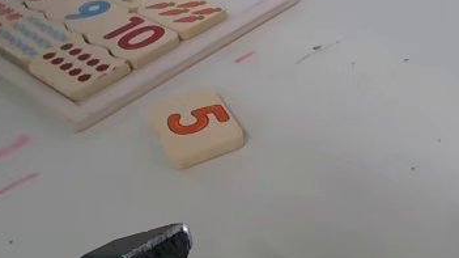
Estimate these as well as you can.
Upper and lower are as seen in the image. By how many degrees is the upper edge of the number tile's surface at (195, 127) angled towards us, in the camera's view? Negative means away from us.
-51
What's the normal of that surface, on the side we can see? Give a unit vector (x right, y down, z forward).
[-0.18, -0.75, -0.63]
